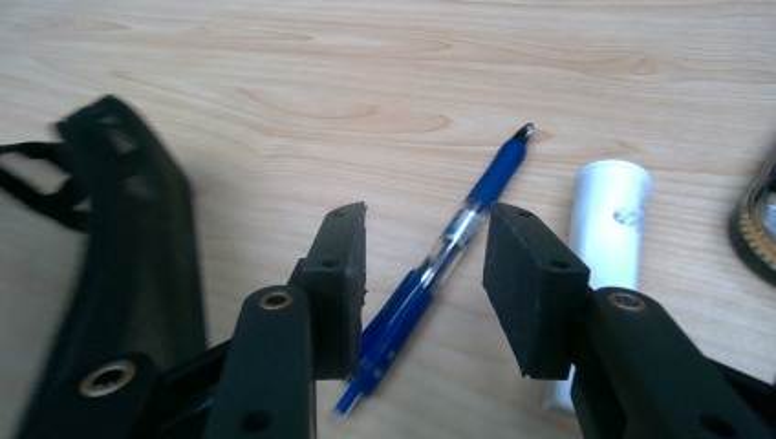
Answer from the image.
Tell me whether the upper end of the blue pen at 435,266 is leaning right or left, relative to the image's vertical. right
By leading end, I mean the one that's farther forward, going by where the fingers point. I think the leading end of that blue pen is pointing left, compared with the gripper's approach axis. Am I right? nope
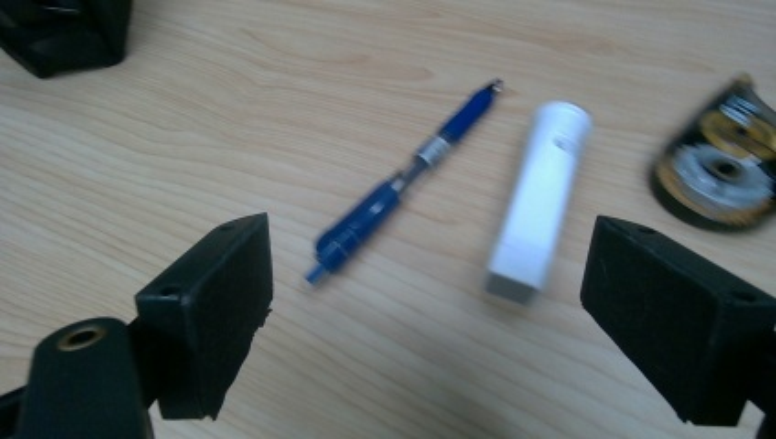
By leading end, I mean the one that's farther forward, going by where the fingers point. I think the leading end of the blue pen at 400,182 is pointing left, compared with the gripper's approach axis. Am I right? nope
